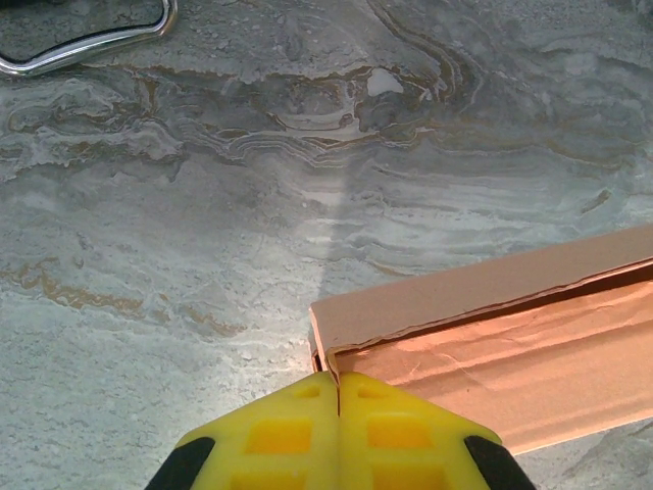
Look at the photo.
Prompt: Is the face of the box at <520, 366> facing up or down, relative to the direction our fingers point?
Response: Up.

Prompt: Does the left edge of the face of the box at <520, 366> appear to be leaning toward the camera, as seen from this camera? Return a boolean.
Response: True

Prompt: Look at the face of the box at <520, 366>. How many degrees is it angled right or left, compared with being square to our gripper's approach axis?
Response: Right by 8 degrees.

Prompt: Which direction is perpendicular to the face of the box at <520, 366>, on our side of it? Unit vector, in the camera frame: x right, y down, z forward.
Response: (0.08, -0.19, -0.98)

